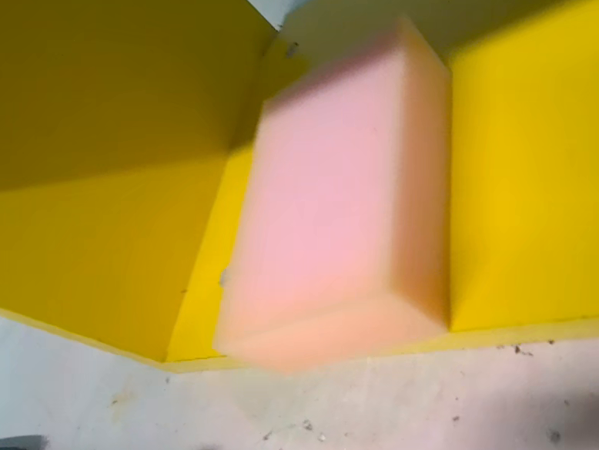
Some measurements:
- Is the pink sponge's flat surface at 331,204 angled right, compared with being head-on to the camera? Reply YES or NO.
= NO
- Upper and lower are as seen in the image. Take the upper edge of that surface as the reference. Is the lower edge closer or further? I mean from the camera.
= closer
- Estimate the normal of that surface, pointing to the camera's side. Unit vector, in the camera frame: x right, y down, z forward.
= (-0.71, -0.45, -0.55)
